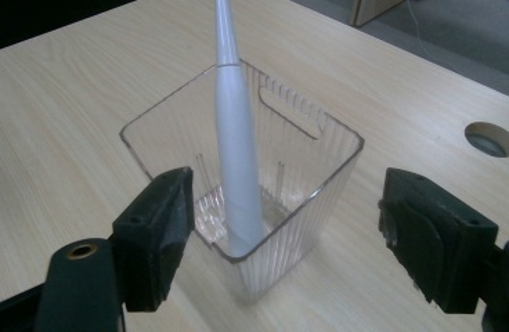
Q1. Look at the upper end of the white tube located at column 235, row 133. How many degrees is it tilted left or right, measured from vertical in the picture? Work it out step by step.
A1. Ends: upper column 221, row 0; lower column 248, row 255
Result: Left by 6°

